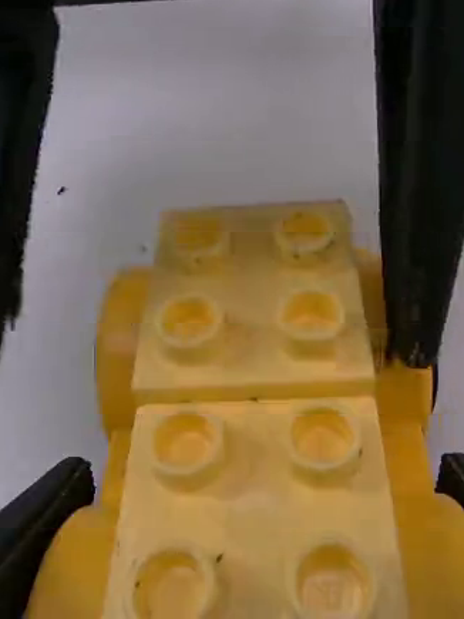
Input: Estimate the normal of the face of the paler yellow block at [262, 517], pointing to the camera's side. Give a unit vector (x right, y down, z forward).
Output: x=-0.11, y=-0.62, z=-0.77
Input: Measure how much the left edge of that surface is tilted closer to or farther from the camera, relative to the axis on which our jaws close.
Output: farther by 2 degrees
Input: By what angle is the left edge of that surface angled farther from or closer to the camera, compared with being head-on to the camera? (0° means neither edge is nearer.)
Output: farther by 4 degrees
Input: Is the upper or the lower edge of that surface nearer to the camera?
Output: lower
